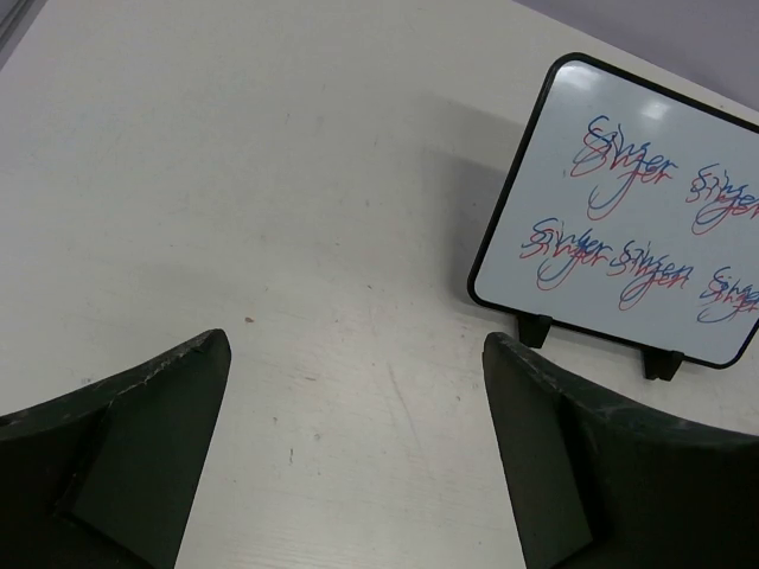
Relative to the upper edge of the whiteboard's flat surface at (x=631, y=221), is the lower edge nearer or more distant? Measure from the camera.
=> more distant
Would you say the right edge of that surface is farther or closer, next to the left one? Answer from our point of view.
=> farther
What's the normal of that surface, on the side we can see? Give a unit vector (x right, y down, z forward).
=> (0.13, 0.32, -0.94)
